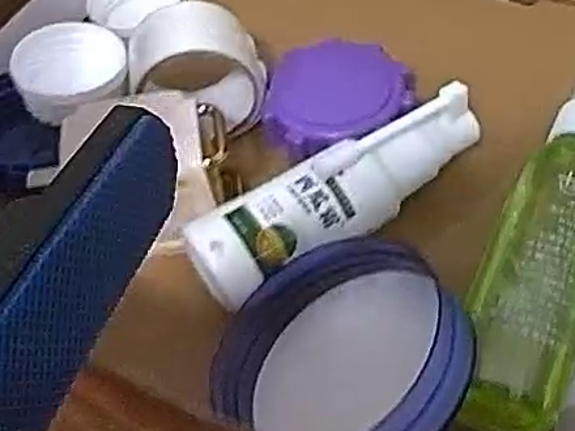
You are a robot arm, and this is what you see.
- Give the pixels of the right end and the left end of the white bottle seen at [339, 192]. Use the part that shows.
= [480, 108] and [196, 271]
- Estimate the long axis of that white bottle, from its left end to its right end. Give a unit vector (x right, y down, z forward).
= x=0.83, y=-0.49, z=0.26
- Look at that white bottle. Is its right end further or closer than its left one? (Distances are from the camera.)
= further
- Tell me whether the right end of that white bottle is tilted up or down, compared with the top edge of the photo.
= up
